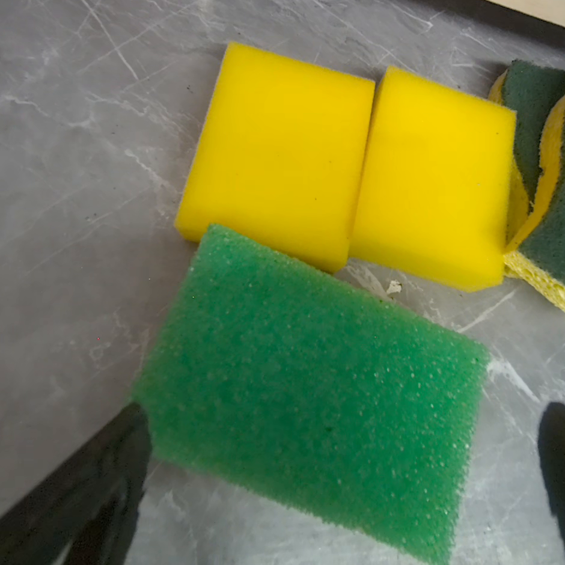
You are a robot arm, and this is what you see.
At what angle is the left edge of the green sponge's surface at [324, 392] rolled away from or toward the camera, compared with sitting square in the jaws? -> 12° toward
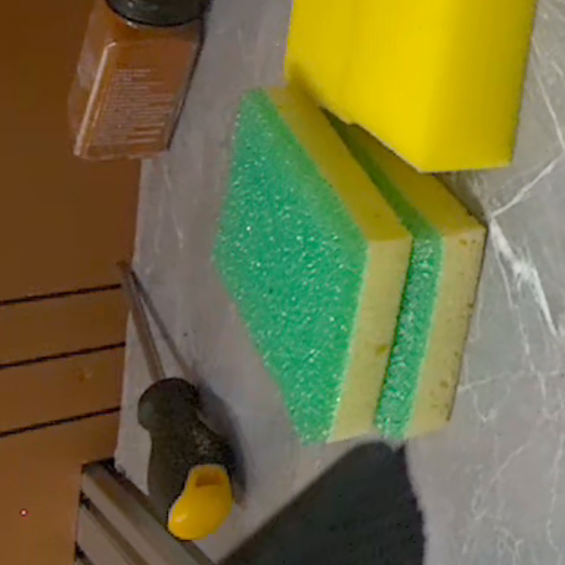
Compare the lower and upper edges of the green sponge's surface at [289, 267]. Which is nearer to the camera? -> upper
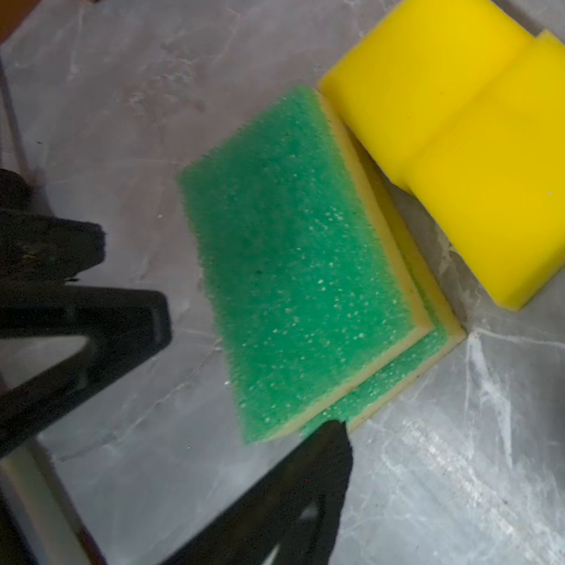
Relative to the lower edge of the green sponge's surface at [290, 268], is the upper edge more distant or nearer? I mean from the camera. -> more distant
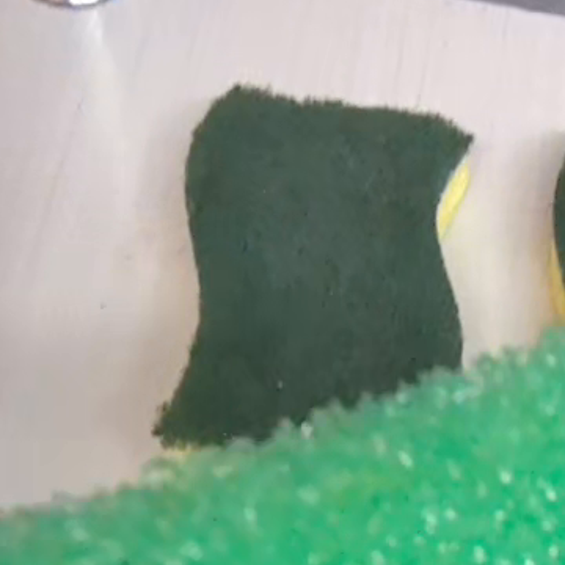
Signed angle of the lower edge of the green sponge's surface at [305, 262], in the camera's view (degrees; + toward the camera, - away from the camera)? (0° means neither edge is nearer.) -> 42
